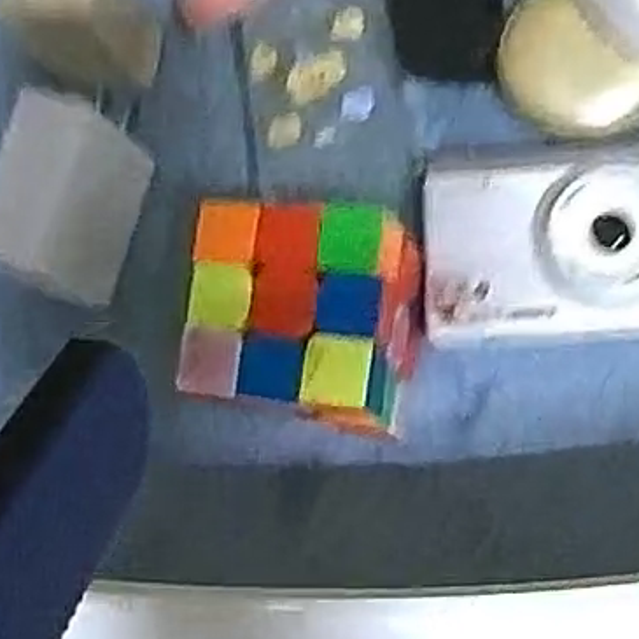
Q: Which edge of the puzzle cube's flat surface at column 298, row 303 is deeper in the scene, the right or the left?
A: The left edge
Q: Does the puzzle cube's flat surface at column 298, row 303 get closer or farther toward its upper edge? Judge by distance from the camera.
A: Farther
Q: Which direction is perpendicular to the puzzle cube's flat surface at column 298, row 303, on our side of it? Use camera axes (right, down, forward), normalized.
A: (-0.29, -0.22, -0.93)
